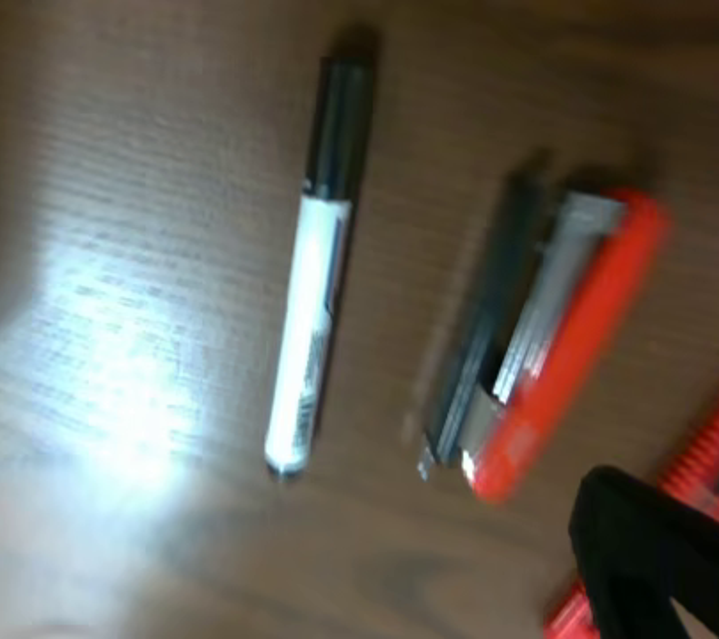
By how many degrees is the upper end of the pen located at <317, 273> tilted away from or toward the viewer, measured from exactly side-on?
Toward by 22°.

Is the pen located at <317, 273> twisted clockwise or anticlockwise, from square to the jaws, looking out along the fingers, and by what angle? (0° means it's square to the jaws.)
Clockwise by 6°.

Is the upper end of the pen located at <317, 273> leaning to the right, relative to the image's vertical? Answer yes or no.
Yes.

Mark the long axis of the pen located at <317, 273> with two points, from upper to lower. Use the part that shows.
<352, 57> and <283, 477>

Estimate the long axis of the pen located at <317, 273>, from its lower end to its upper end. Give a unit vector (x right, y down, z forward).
(0.18, -0.90, -0.39)

